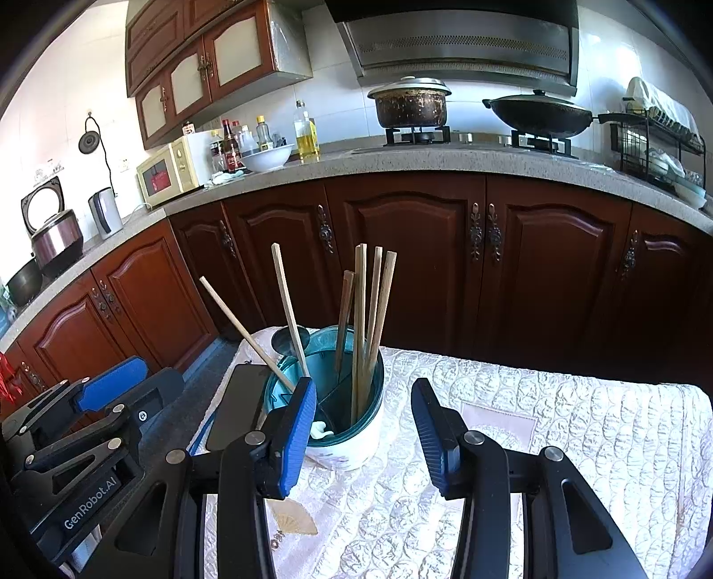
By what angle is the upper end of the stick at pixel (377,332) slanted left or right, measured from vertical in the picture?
11 degrees right.
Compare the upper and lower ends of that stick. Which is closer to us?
The upper end.
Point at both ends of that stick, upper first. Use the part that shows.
(392,251) and (361,412)
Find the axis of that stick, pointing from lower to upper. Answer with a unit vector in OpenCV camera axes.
(0.14, -0.94, -0.29)
